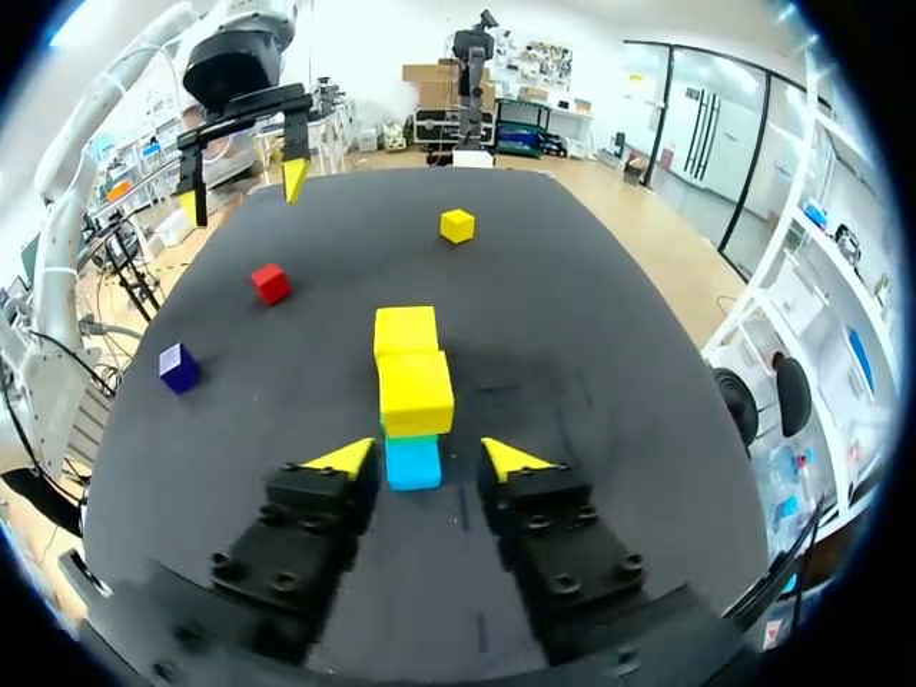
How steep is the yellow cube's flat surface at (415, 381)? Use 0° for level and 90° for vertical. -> 4°
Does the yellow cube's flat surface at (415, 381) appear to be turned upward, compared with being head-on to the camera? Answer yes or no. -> yes
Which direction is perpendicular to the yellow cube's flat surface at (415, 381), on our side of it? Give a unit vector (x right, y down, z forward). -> x=0.06, y=-0.59, z=-0.81
